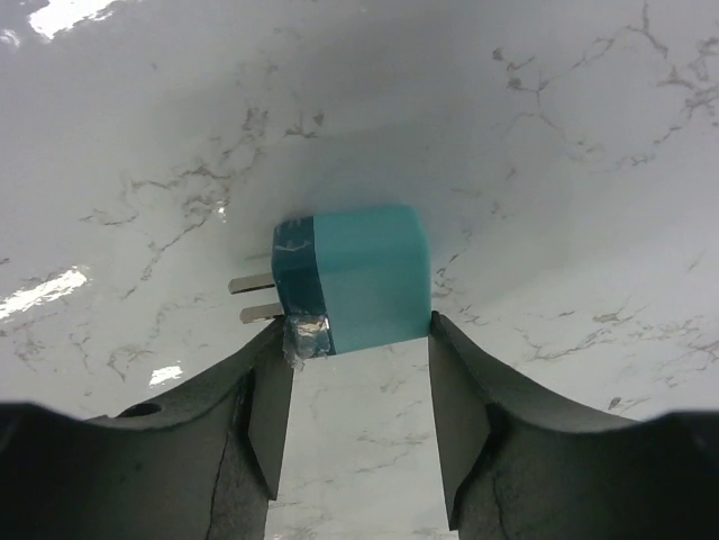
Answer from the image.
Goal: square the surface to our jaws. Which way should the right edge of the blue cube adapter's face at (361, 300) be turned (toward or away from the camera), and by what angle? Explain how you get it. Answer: Normal (right, down, forward): [0.13, 0.52, -0.84]
Line between the fingertips: [1.00, -0.01, -0.02]
Result: Turn it toward the camera by 8°
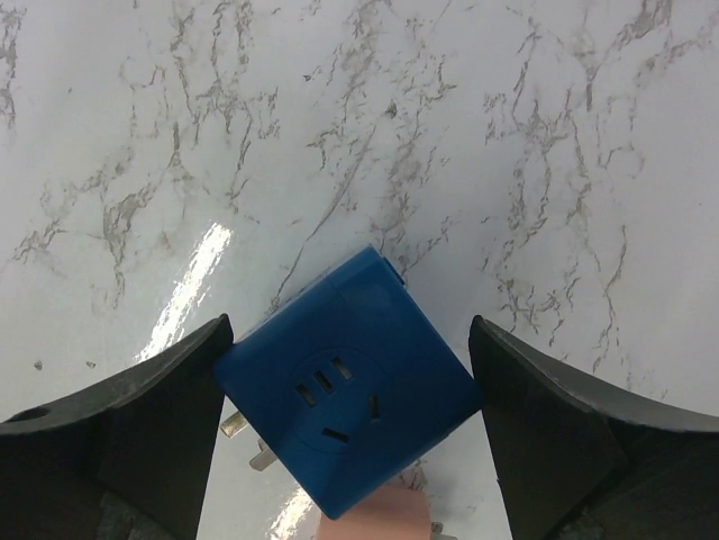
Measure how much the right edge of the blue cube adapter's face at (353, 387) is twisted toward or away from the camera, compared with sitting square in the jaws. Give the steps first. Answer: Normal (right, down, forward): [0.01, 0.02, -1.00]
Line between the fingertips: [1.00, -0.01, 0.01]
Result: 0°
